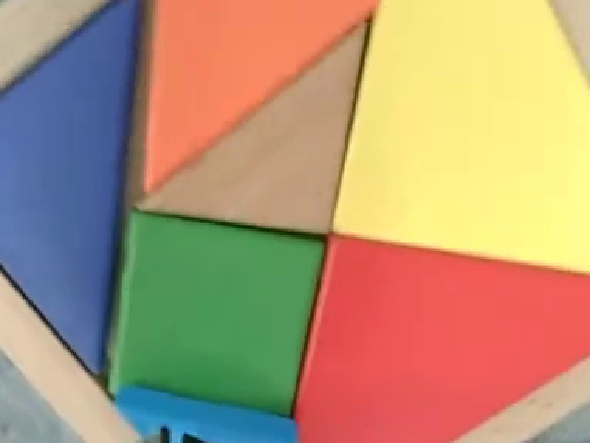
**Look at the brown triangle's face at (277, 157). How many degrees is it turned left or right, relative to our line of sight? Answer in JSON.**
{"direction": "right", "degrees": 2}

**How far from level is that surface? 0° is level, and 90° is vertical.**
1 degree

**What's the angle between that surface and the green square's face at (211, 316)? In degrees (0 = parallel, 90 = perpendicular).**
1 degree

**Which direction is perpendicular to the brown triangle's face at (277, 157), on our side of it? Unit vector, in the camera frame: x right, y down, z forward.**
x=0.07, y=0.19, z=-0.98

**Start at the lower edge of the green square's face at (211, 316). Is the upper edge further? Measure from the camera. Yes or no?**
no

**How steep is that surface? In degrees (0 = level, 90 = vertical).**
1 degree

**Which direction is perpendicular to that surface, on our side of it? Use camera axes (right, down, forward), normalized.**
x=0.07, y=0.20, z=-0.98

